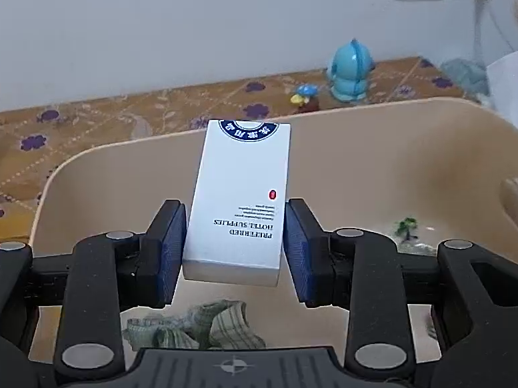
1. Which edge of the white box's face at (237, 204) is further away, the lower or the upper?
upper
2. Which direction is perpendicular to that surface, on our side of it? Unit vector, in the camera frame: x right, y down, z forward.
x=0.08, y=-0.54, z=-0.84
